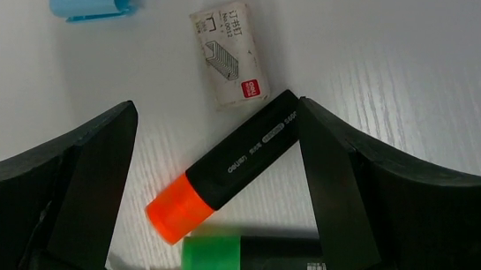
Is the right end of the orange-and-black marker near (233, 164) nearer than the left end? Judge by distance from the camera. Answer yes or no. Yes
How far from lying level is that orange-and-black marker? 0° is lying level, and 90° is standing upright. 4°
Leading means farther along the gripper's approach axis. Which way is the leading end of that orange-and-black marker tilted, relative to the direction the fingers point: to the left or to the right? To the right
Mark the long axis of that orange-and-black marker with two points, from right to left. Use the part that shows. (301, 102) and (158, 231)
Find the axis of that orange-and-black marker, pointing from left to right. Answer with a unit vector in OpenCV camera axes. x=0.74, y=-0.66, z=-0.16
